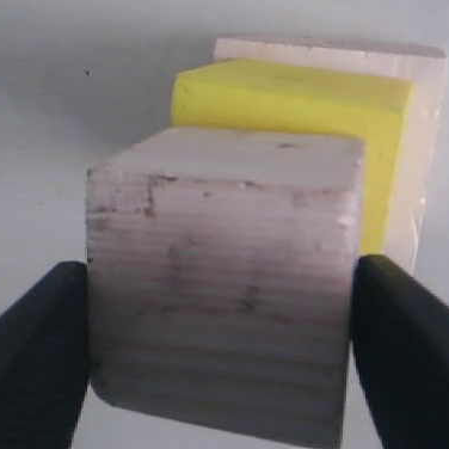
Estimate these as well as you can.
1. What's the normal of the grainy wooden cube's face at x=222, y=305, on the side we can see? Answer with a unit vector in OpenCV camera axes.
(-0.19, 0.31, -0.93)
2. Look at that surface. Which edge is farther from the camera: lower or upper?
the lower edge
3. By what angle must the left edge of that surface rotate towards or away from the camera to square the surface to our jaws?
turn it towards the camera by 13°
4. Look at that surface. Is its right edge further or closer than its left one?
closer
